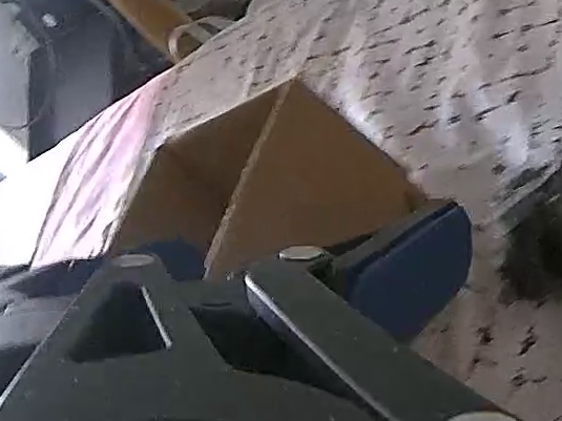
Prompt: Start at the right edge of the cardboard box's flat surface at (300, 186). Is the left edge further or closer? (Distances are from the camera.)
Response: closer

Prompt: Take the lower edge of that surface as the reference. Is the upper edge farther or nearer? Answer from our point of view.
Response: farther

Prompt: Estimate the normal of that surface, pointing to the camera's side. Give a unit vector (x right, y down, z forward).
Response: (0.48, -0.24, -0.85)

